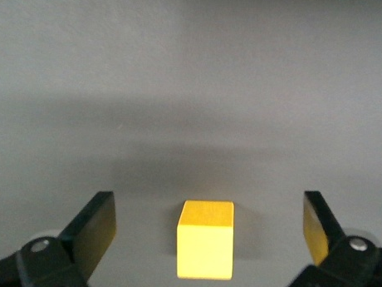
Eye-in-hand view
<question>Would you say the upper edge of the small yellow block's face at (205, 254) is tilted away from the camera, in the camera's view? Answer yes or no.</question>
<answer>no</answer>
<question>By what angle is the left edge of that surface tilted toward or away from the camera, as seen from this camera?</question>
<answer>3 deg away from the camera</answer>
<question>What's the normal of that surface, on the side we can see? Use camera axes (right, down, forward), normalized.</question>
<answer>x=-0.10, y=0.26, z=-0.96</answer>
